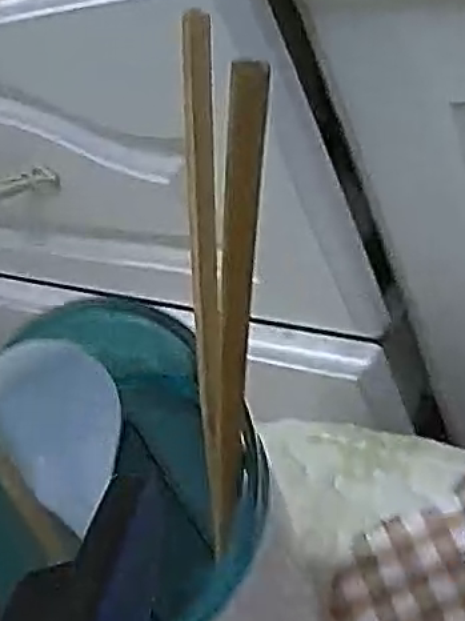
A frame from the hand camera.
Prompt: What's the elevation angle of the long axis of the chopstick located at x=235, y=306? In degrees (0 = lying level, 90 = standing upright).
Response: 65 deg.

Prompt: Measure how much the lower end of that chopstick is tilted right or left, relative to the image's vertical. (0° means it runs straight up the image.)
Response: 3 deg left.

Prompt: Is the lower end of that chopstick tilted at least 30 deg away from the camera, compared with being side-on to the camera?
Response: Yes.

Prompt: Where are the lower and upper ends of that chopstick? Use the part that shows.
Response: x=223, y=553 and x=251, y=60

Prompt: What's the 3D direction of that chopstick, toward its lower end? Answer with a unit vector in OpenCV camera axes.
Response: x=-0.04, y=0.81, z=0.58

